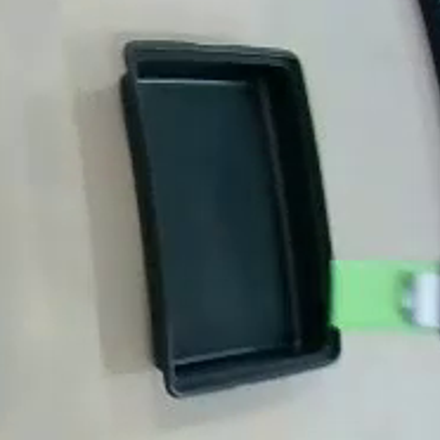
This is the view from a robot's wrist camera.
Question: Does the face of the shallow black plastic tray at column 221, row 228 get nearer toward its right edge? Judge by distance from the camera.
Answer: No

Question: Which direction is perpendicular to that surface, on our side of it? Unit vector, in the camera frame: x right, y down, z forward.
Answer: [0.64, -0.11, -0.76]

